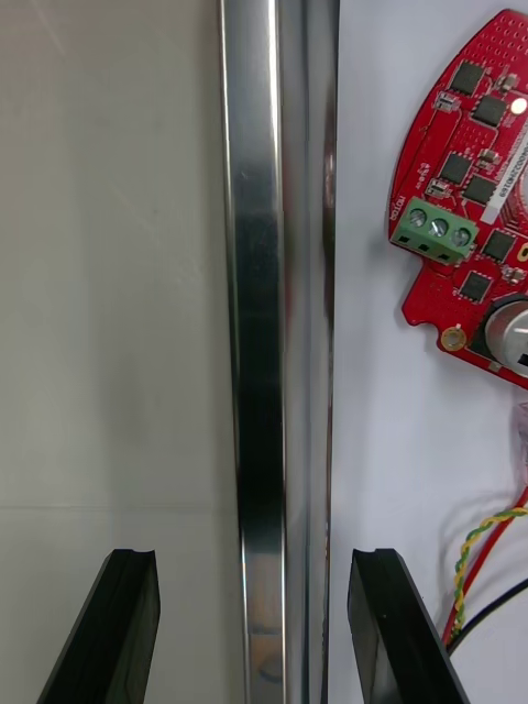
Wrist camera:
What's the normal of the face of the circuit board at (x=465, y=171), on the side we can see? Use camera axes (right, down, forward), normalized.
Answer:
x=-0.17, y=0.20, z=-0.97
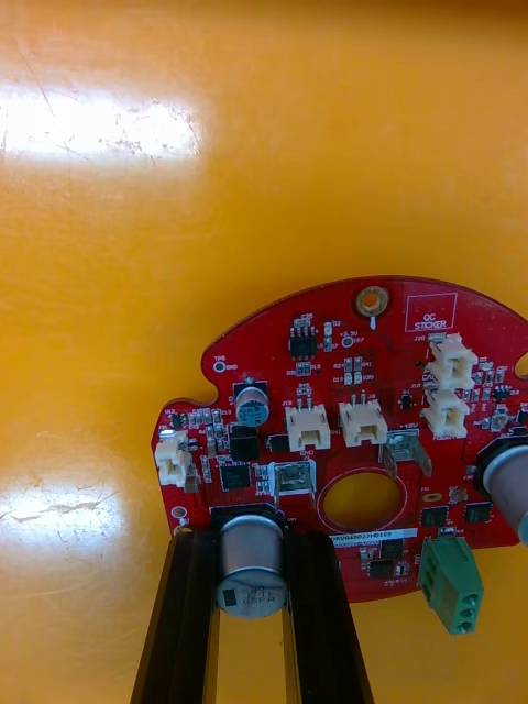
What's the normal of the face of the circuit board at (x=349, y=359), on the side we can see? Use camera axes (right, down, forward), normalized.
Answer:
x=0.06, y=0.39, z=-0.92
